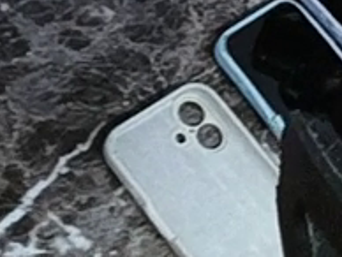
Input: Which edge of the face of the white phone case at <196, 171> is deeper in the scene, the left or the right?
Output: Right.
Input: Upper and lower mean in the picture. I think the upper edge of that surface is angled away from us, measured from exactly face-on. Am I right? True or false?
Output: True.
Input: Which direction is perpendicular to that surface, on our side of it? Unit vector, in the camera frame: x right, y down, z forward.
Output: x=0.30, y=-0.33, z=-0.89
